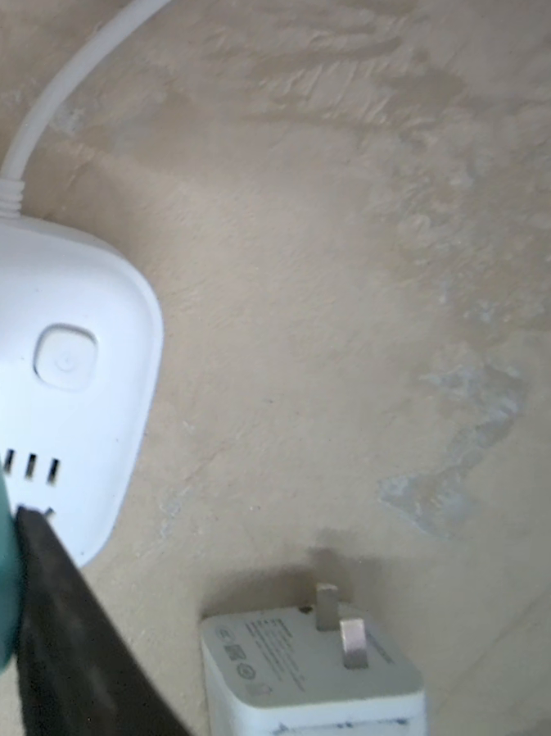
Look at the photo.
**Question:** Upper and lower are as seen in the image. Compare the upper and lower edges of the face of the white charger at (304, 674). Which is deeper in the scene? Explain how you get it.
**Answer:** Normal (right, down, forward): (0.00, -0.88, -0.47)
Result: upper

